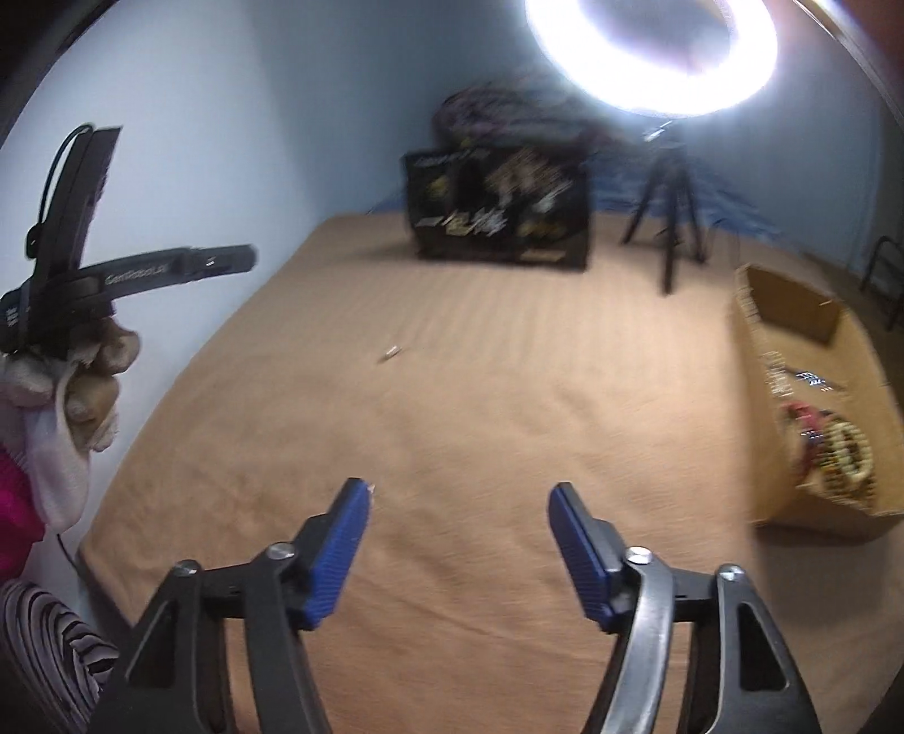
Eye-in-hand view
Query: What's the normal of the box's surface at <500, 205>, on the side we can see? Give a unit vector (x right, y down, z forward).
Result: (-0.41, 0.46, -0.79)
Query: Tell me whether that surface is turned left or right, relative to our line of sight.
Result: Left.
